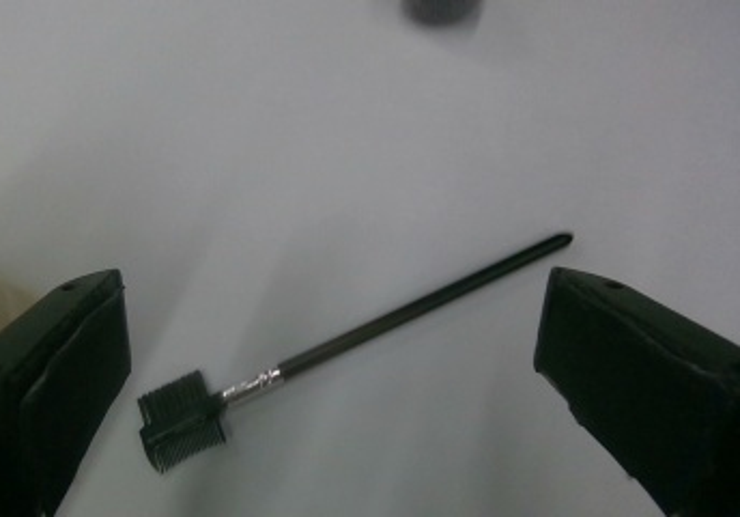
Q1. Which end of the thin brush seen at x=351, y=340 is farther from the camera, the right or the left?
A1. Right.

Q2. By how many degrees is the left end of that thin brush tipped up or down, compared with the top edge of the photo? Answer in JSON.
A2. {"direction": "down", "degrees": 25}

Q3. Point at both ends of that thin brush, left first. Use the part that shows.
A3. x=141, y=438 and x=570, y=235

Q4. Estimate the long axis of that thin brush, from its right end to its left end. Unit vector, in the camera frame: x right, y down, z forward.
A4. x=-0.88, y=0.40, z=-0.26

